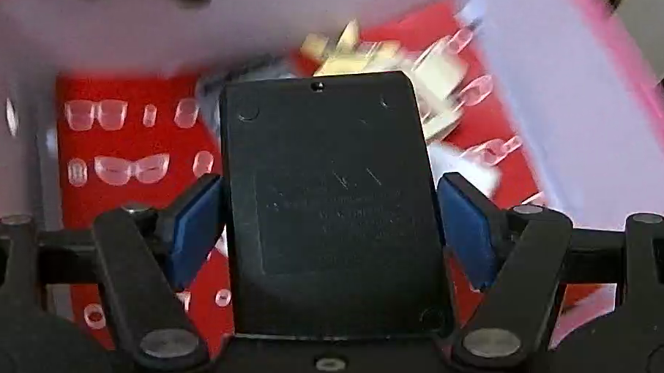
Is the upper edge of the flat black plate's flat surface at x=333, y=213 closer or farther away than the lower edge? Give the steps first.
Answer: Normal (right, down, forward): (0.00, -0.32, -0.95)
Result: Farther away.
